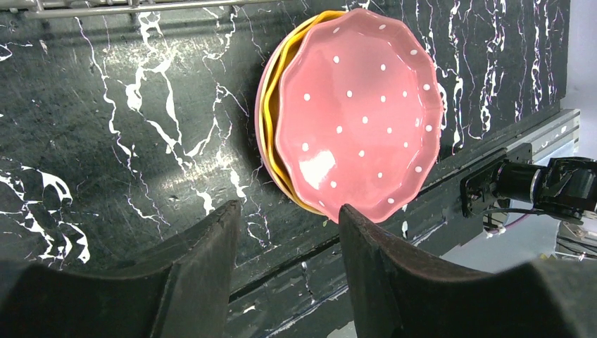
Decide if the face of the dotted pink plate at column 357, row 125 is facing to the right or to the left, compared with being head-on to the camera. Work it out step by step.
Normal (right, down, forward): (0.47, 0.13, -0.88)
Result: right
